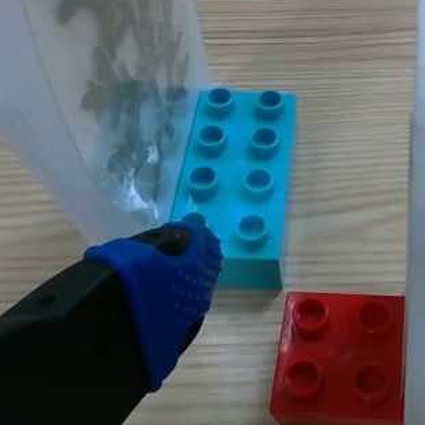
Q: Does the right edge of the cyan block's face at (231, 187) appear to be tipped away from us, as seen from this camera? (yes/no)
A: no
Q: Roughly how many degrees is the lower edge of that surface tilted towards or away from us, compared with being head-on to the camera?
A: 36 deg towards us
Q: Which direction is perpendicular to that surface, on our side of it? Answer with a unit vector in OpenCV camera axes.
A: (-0.19, -0.54, -0.82)
